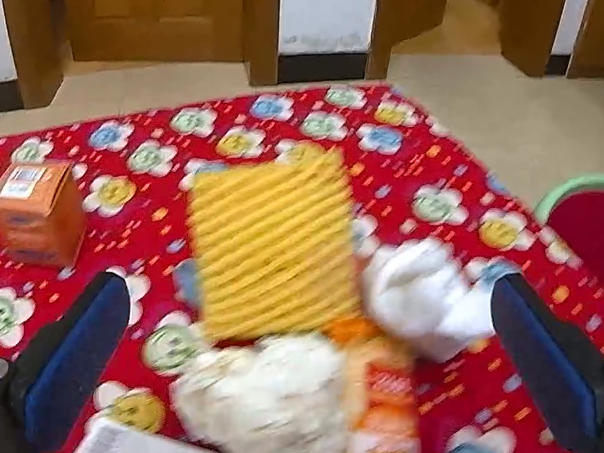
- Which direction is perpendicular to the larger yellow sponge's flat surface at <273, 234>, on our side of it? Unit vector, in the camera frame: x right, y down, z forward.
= (0.26, -0.09, -0.96)
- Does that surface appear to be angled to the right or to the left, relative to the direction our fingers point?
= to the right
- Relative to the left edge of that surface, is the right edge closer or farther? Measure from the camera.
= farther
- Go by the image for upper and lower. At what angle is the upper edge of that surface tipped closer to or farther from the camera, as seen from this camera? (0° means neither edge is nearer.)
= 4 deg farther from the camera
